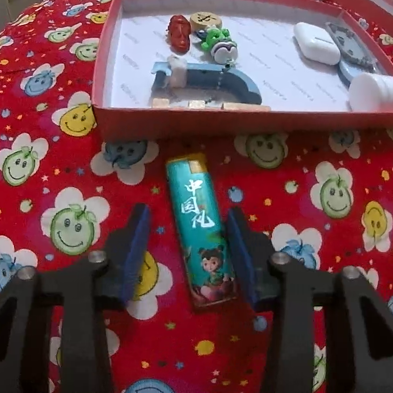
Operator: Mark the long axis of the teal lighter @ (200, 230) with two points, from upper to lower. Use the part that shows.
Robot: (184, 156) and (216, 303)
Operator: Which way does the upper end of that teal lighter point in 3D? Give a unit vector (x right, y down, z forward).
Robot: x=-0.20, y=-0.93, z=0.32
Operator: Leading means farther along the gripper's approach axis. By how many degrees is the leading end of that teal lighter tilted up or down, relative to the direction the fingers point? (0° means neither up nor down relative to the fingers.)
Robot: up by 44°
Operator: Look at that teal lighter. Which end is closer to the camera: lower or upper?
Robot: lower
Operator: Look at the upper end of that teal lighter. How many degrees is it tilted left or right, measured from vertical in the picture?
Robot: left by 12°
